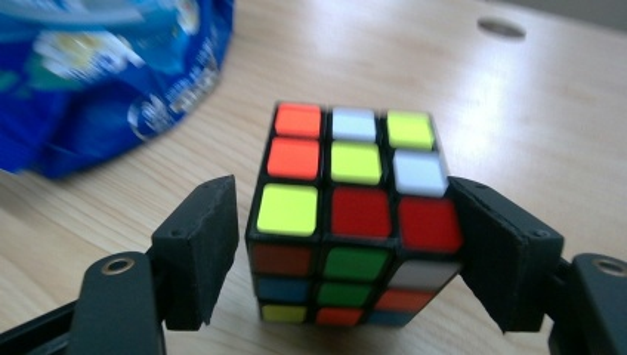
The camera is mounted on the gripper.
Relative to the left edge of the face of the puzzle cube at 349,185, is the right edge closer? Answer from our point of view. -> no
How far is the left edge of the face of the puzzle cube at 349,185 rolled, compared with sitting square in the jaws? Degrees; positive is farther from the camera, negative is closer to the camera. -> -6
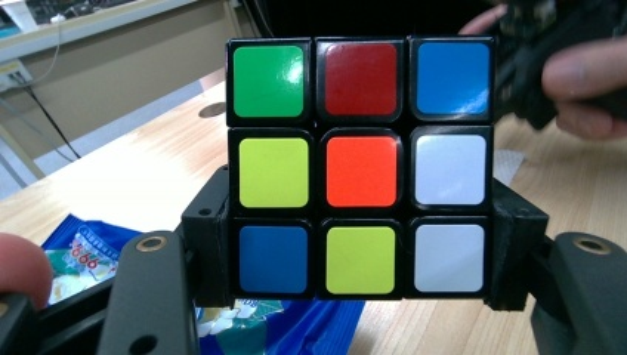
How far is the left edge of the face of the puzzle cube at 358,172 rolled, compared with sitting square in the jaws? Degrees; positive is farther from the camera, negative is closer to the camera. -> 3
